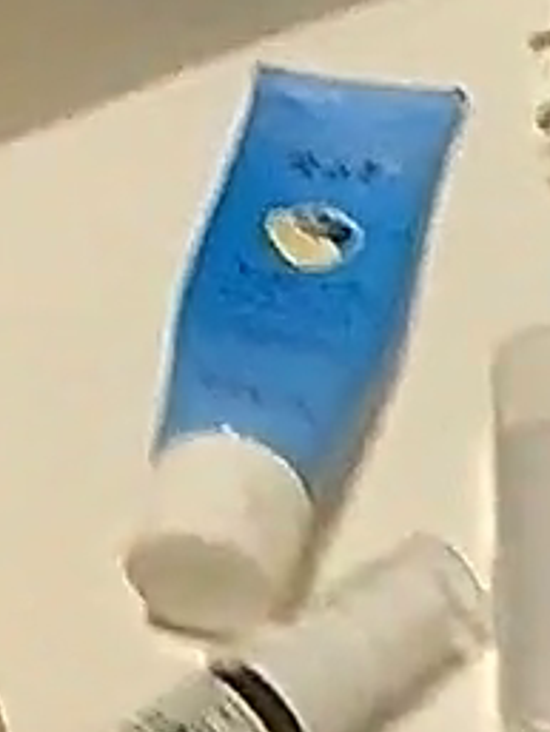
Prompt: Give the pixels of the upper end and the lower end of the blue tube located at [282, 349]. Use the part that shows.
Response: [366, 59] and [205, 641]

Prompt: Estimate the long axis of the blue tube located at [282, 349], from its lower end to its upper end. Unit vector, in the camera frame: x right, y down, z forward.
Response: (0.18, -0.64, 0.75)

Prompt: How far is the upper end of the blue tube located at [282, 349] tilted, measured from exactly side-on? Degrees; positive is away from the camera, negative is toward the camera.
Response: 50

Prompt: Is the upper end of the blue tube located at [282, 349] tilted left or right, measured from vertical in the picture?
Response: Right

